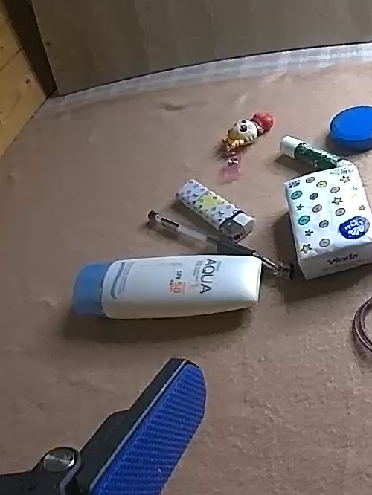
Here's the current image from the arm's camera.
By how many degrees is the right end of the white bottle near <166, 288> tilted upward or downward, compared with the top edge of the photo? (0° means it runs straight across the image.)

up by 4 degrees

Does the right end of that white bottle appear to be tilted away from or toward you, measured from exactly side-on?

toward

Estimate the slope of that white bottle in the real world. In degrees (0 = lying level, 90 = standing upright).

3 degrees

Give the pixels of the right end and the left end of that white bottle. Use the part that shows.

<262, 280> and <71, 293>

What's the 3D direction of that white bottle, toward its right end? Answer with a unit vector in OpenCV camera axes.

(0.92, -0.09, -0.38)

